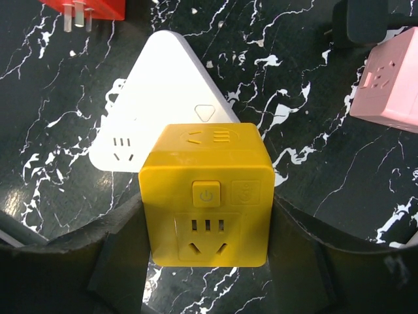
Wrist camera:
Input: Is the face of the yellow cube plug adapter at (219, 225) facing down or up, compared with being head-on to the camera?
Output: down
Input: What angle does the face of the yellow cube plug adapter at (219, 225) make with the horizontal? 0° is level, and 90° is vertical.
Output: 16 degrees
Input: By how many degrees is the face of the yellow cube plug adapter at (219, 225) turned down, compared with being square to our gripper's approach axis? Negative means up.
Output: -25
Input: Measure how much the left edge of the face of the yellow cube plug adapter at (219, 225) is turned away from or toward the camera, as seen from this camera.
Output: 0 degrees
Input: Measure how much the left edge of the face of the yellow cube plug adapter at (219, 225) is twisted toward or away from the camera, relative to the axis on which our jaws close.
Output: 1 degree away from the camera
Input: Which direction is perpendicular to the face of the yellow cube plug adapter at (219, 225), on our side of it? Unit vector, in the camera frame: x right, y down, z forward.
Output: (-0.03, 0.42, -0.91)
